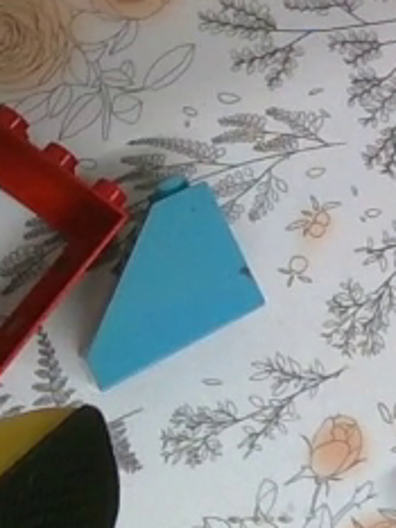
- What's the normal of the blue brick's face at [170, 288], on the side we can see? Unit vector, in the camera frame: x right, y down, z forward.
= x=0.16, y=-0.08, z=-0.98
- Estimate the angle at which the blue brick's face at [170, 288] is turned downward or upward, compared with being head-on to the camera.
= Up by 3 deg
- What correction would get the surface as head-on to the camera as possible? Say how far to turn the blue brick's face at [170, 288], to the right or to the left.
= Turn it left by 7 deg
